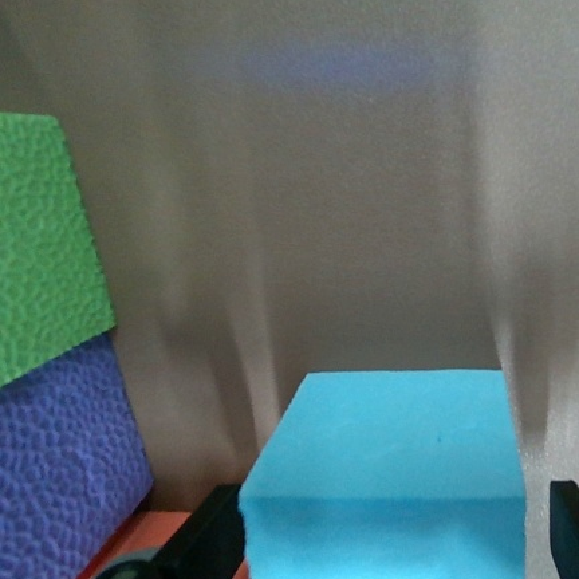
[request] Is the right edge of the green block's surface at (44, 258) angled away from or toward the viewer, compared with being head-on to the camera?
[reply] Away.
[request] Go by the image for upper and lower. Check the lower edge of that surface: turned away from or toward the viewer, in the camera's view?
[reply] Toward.
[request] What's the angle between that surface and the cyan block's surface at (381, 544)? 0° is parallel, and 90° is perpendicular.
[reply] 90°.
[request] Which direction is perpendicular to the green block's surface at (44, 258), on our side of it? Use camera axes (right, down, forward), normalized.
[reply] x=0.94, y=-0.09, z=-0.32
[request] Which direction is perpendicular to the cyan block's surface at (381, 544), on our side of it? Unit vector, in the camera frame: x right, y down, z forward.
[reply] x=-0.29, y=0.25, z=-0.93
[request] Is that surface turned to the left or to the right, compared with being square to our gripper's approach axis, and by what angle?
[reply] 2° left.
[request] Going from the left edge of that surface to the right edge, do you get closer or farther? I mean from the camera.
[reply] Closer.
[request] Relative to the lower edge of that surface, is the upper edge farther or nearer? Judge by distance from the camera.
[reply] Nearer.
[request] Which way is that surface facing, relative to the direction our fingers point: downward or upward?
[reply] Down.
